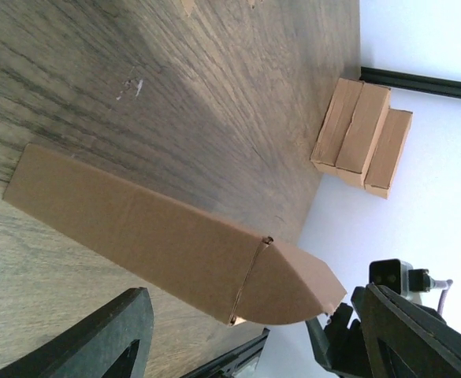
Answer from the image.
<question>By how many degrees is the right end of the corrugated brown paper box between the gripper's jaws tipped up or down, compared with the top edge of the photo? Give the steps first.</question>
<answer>Ends: right (x=337, y=316); left (x=9, y=172)
Result: Down by 24°.</answer>
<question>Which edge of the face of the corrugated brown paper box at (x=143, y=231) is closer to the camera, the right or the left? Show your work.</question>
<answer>Normal (right, down, forward): x=-0.38, y=-0.25, z=-0.89
Result: The right edge.</answer>
